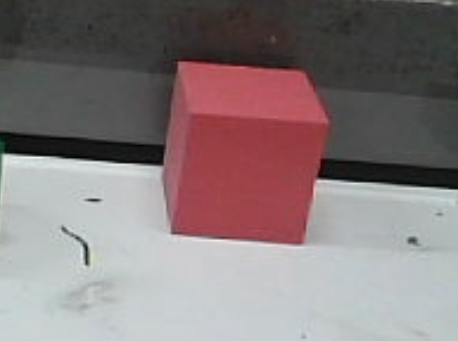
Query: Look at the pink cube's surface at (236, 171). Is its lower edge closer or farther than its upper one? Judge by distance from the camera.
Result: farther
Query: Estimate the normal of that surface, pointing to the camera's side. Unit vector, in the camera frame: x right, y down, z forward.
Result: [0.09, 0.45, -0.89]
